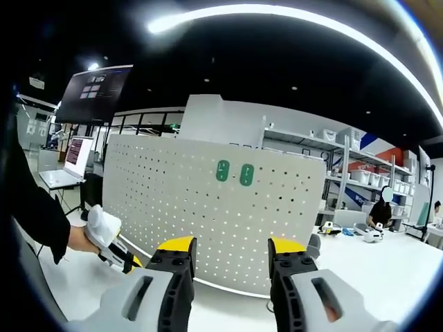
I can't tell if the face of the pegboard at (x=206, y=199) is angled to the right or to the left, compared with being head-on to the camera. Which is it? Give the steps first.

Normal (right, down, forward): [-0.28, -0.07, -0.96]
Result: To the left.

